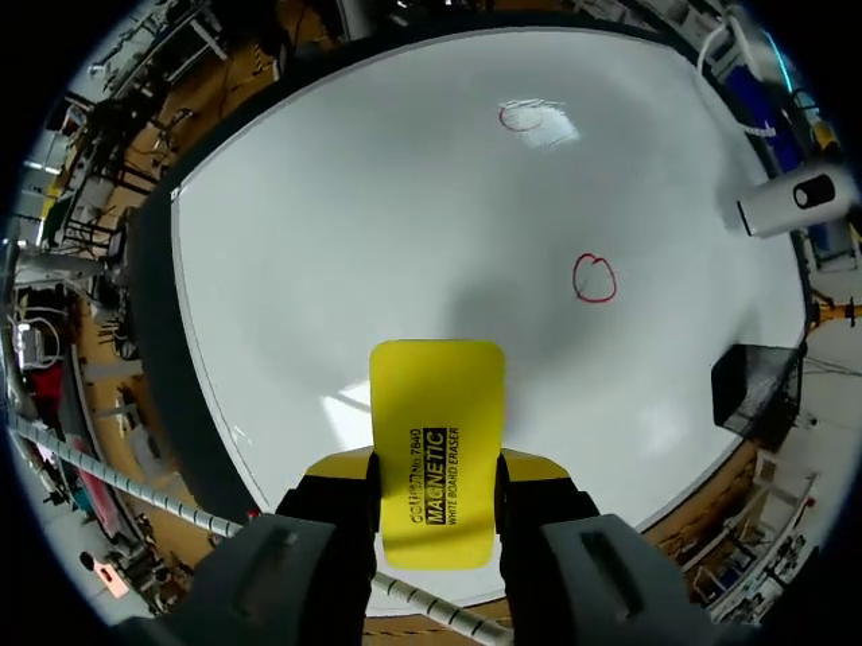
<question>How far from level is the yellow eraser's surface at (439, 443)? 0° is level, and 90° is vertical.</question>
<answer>7°</answer>
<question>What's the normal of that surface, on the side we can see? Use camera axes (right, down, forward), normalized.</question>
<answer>[-0.02, -0.12, -0.99]</answer>
